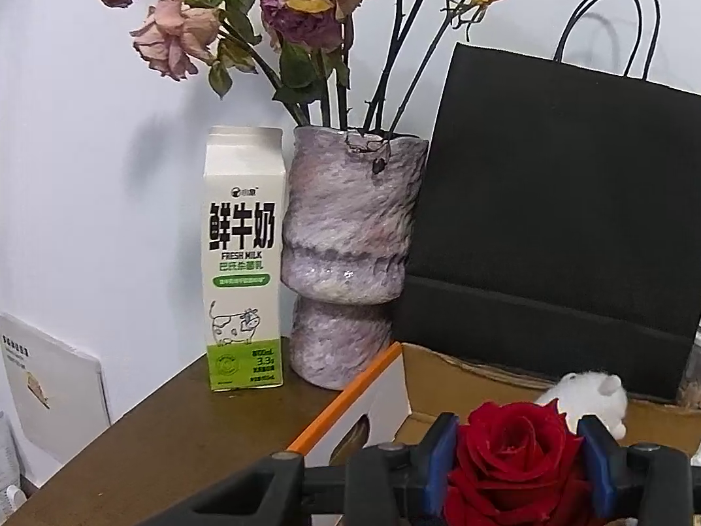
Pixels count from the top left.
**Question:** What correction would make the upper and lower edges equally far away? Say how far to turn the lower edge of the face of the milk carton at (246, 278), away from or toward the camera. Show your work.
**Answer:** Normal (right, down, forward): (0.28, 0.27, -0.92)
Result: turn it 17° toward the camera

